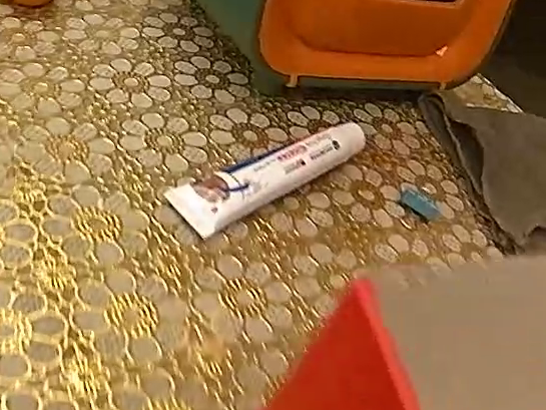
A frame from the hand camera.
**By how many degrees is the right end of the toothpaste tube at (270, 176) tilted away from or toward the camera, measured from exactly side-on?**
away from the camera by 39 degrees

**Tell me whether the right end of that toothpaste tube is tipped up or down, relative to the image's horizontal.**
up

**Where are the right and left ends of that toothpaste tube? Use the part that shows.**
(363, 131) and (175, 221)

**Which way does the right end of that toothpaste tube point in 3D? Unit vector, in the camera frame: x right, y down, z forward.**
(0.72, -0.34, 0.60)

